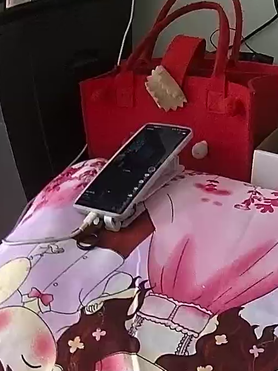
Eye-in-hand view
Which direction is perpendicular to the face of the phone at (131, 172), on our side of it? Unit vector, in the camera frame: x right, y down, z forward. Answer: (-0.25, -0.72, -0.65)
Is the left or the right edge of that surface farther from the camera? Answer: Left.
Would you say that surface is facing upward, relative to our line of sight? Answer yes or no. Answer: Yes.
